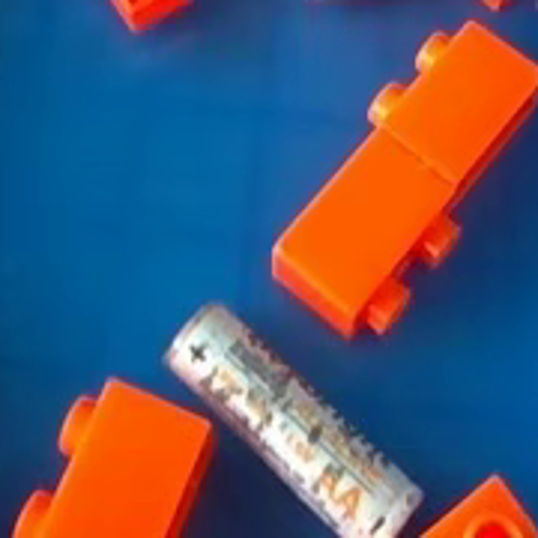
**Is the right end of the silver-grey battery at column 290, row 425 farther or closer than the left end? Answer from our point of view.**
Closer.

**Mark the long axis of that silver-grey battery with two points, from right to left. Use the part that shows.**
column 405, row 525 and column 183, row 332

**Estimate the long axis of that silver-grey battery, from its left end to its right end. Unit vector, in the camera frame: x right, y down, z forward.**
x=0.77, y=0.59, z=-0.23

